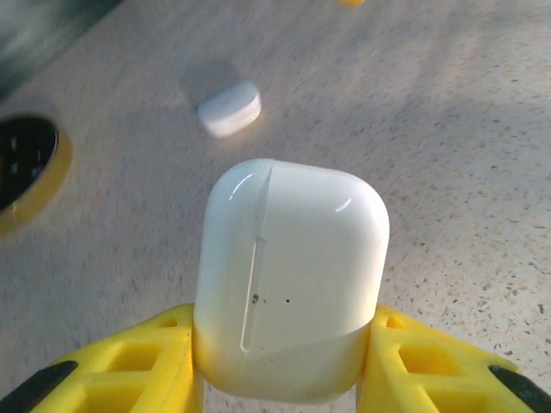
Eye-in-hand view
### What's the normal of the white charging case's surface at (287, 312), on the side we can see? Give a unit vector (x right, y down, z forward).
[-0.01, 0.12, -0.99]

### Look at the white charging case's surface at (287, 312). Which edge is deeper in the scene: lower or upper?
Lower

